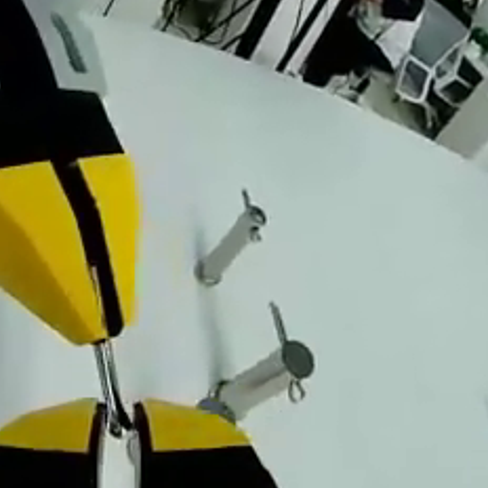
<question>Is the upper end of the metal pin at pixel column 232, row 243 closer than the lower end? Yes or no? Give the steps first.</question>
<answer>Ends: upper column 264, row 206; lower column 200, row 280
Axis, lower to upper (right, down, forward): (0.52, -0.57, -0.63)
Result: Yes.</answer>
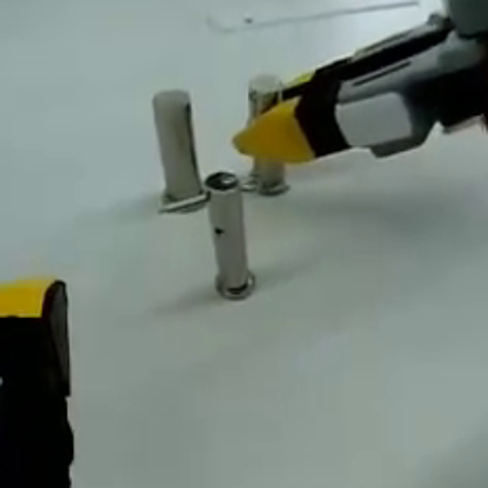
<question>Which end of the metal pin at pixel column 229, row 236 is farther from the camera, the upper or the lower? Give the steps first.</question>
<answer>Ends: lower column 236, row 299; upper column 222, row 172
Axis, upper to lower (right, down, forward): (0.05, 0.68, 0.74)
Result: The lower end.</answer>
